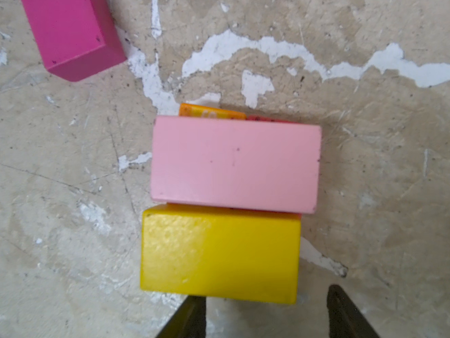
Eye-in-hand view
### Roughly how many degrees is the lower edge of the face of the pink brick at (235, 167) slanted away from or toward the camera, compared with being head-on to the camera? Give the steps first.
Normal (right, down, forward): (-0.19, 0.03, -0.98)
Result: 1° away

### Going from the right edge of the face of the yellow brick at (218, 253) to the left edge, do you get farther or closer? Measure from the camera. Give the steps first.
Normal (right, down, forward): (-0.20, 0.04, -0.98)
Result: farther

